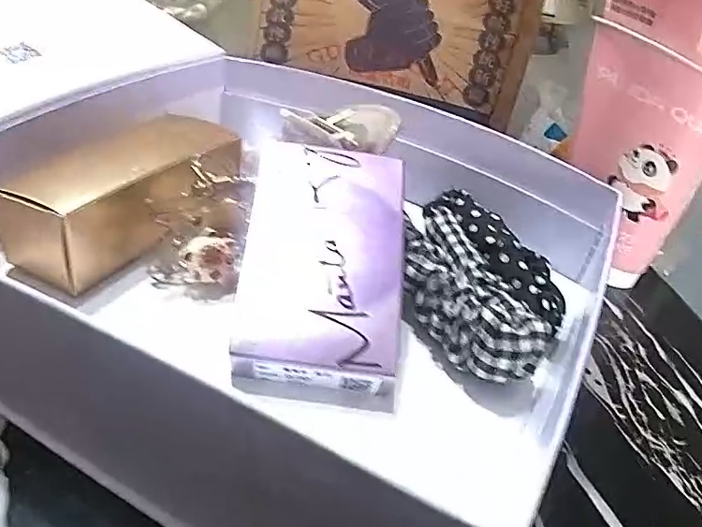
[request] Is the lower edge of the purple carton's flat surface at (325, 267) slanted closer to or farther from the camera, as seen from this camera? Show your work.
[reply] Normal (right, down, forward): x=0.16, y=-0.54, z=-0.83
Result: closer
